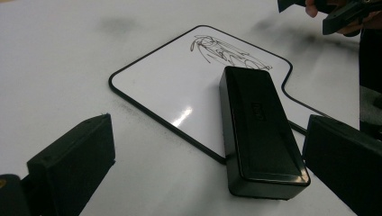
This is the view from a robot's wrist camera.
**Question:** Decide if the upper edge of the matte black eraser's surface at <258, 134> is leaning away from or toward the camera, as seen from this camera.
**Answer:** Away

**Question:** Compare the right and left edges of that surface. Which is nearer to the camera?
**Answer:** Left

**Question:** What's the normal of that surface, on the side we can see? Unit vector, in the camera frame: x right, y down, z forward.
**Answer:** x=0.11, y=-0.67, z=-0.74

